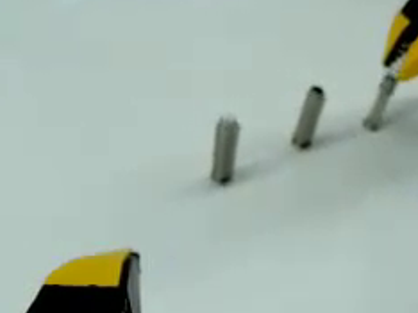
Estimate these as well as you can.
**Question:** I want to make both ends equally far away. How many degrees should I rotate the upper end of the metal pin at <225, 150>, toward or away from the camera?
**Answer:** Turn it away from the camera by 44 deg

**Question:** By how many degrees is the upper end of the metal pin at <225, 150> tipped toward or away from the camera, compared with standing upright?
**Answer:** Away by 3 deg

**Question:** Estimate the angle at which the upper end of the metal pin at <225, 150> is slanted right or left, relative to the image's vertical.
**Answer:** Right by 6 deg

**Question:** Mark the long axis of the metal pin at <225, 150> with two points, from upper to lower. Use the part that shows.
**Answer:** <229, 116> and <221, 183>

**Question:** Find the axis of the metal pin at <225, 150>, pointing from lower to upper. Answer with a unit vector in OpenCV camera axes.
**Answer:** (0.06, -0.70, -0.71)

